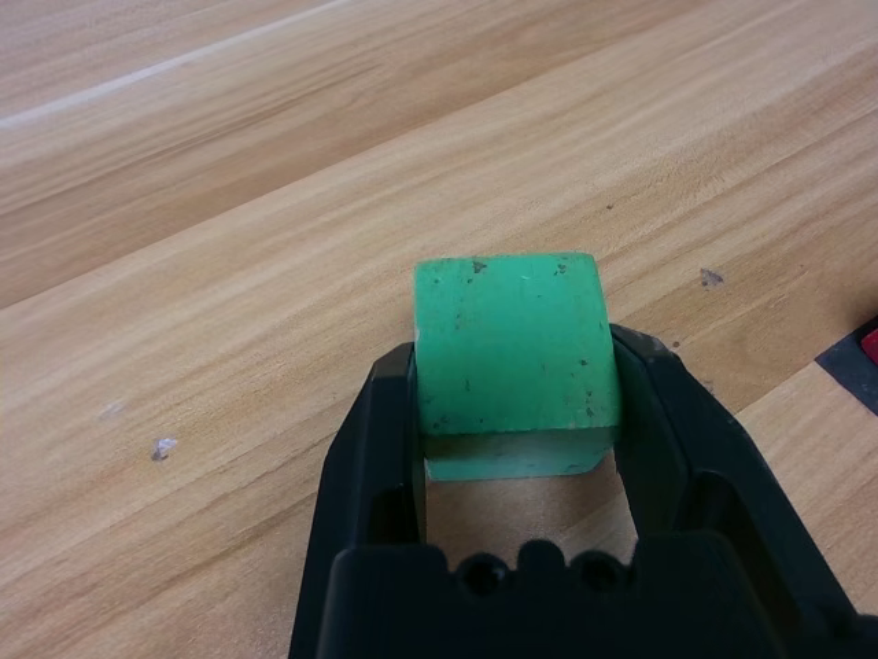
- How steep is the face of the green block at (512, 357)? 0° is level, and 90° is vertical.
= 2 deg
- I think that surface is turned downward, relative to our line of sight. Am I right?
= no
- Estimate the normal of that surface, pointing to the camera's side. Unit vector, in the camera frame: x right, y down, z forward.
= [-0.05, -0.46, -0.89]
